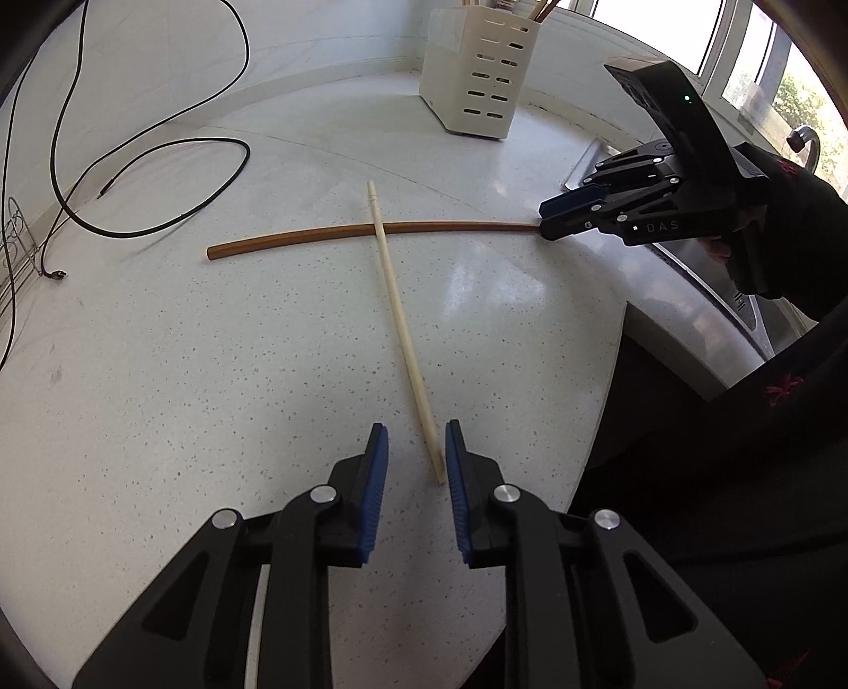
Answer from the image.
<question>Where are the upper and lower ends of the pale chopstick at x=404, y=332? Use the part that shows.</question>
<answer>x=367, y=181 and x=443, y=483</answer>
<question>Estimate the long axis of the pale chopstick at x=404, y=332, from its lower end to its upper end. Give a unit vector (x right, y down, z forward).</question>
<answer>(-0.24, -0.85, 0.46)</answer>
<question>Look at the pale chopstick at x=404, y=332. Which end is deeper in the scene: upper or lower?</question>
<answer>The upper end.</answer>
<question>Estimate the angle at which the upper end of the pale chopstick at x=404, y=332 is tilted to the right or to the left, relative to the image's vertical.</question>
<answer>To the left by 14 degrees.</answer>
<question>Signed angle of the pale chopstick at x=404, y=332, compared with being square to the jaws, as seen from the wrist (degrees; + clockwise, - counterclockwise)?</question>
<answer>-18</answer>
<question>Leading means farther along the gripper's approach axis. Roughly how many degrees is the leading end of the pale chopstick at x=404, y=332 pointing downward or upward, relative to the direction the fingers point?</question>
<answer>Upward by 48 degrees.</answer>
